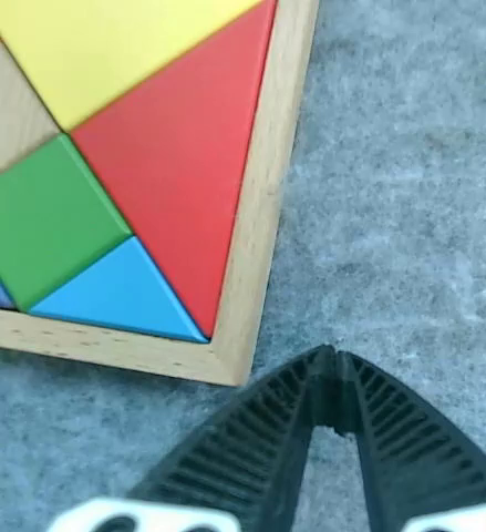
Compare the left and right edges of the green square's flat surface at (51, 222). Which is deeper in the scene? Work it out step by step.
Normal (right, down, forward): (-0.26, -0.13, -0.96)
Result: left
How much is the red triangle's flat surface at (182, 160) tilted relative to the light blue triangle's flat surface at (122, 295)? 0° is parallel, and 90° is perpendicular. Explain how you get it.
Normal (right, down, forward): (-0.25, -0.13, -0.96)
Other normal: (-0.26, -0.12, -0.96)
Result: 1°
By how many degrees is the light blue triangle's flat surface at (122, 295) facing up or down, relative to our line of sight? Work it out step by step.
Normal (right, down, forward): (-0.26, -0.12, -0.96)
Result: up by 4°
